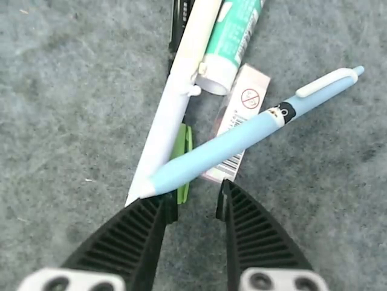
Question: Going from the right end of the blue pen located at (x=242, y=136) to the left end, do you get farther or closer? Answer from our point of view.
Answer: Closer

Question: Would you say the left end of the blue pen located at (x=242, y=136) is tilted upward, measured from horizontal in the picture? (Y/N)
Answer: N

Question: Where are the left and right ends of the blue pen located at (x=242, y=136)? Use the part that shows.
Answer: (x=138, y=196) and (x=363, y=66)

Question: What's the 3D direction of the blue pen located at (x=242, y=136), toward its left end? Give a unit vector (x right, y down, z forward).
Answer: x=-0.85, y=0.47, z=-0.25

